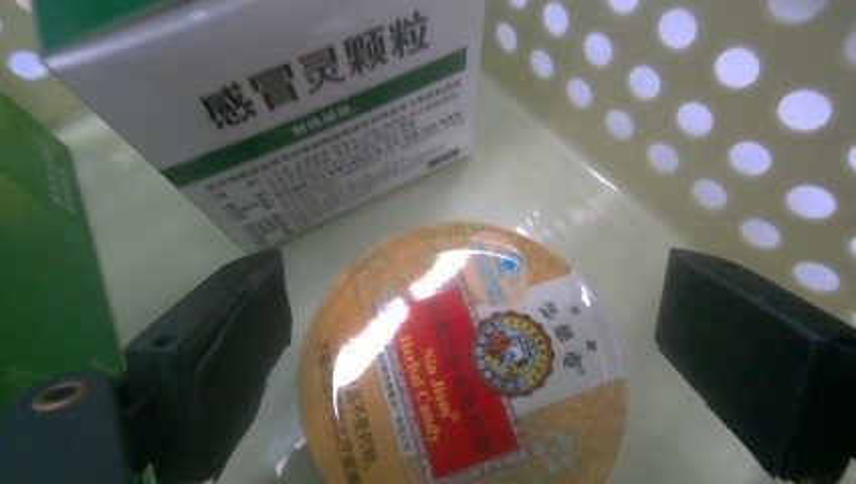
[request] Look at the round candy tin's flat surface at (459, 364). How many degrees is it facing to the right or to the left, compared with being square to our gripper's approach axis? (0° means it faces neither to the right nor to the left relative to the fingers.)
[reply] 0 degrees
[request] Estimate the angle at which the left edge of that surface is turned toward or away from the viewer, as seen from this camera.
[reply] toward the viewer by 4 degrees
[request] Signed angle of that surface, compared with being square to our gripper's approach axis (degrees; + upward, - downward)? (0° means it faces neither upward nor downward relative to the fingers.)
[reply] 40
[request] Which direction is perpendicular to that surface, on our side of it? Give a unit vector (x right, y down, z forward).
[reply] x=0.00, y=-0.37, z=-0.93
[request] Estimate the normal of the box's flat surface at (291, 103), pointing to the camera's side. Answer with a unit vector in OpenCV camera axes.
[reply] x=0.46, y=0.80, z=-0.38
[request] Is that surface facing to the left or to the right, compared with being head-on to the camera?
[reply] to the right
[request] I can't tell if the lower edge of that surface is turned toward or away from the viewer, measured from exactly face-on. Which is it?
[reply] away from the viewer
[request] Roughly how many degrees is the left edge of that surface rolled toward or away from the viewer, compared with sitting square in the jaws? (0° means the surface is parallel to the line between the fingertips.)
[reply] toward the viewer by 28 degrees
